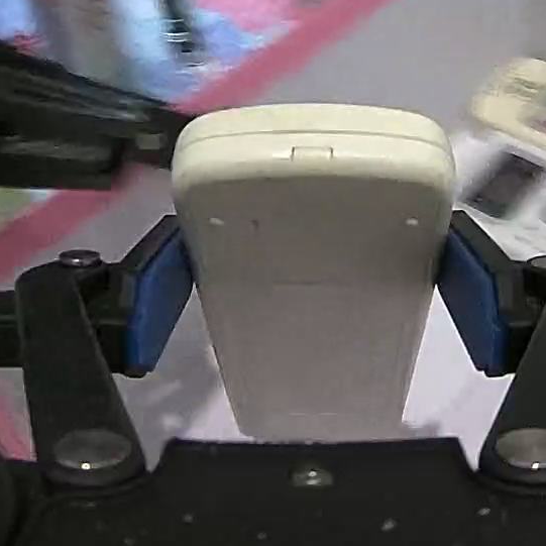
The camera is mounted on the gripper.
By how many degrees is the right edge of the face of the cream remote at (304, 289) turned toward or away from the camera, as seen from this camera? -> Toward the camera by 3 degrees
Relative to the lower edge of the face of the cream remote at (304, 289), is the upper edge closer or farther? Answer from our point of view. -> Closer
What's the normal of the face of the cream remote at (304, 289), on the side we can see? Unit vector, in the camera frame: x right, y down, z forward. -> x=-0.07, y=0.76, z=-0.65
